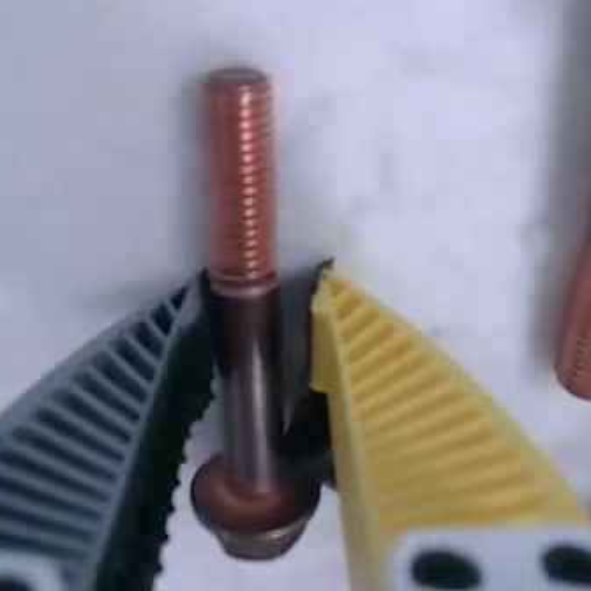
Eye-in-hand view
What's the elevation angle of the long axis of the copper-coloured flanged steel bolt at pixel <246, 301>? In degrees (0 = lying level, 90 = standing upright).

4°

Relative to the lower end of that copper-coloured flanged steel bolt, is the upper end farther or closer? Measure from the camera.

closer

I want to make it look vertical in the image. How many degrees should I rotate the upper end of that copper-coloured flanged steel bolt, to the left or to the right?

turn it right by 1°

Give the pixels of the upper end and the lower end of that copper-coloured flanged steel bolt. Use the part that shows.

<240, 69> and <252, 559>

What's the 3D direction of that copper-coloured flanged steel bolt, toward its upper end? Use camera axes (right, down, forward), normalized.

x=0.00, y=-0.89, z=-0.45

